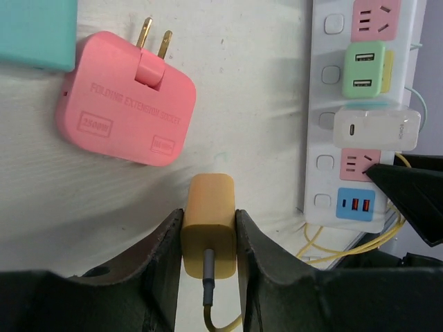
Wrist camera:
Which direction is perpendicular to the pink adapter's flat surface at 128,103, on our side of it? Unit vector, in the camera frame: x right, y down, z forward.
(0.69, 0.18, -0.70)
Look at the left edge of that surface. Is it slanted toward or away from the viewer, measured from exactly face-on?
toward
